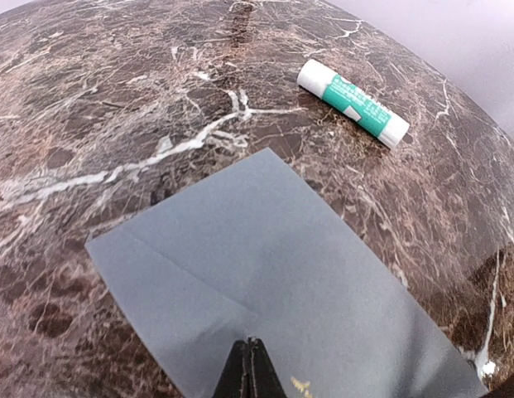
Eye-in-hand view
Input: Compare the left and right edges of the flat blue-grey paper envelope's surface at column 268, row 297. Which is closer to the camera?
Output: the left edge
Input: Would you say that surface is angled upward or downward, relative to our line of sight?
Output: upward
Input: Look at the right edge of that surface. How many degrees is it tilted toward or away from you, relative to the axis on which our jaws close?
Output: away from me by 12°
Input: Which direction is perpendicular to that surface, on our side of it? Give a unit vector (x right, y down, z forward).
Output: x=0.23, y=-0.56, z=-0.79
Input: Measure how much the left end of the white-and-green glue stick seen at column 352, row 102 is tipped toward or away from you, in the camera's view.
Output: away from me by 7°
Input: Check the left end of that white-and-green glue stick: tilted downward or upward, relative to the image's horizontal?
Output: upward
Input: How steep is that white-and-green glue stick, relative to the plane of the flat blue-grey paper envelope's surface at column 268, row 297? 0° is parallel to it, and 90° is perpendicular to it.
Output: 2°
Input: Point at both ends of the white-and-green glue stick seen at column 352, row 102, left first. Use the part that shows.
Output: column 301, row 69 and column 401, row 139
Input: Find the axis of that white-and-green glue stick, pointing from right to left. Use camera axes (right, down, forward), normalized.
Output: x=-0.76, y=-0.62, z=0.19
